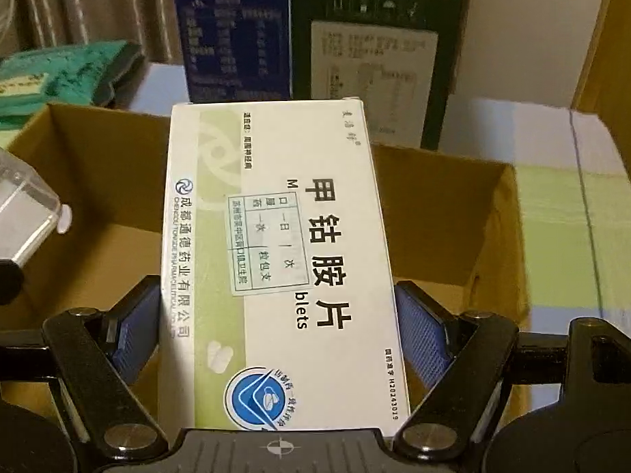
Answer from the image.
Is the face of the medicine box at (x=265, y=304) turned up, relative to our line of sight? Yes
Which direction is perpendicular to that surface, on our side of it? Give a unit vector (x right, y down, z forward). (0.06, -0.40, -0.91)
